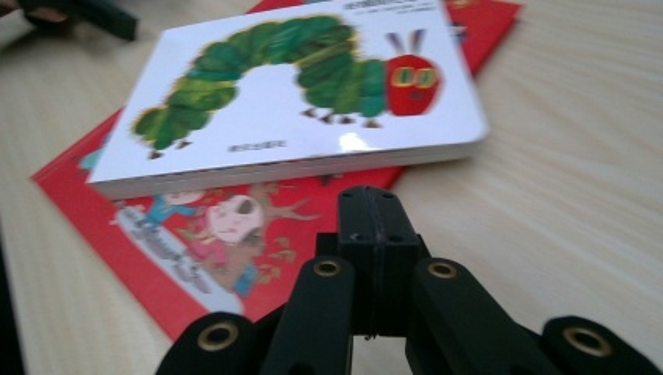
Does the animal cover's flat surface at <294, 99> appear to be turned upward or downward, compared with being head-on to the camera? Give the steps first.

Normal (right, down, forward): [-0.16, -0.55, -0.82]
Result: upward

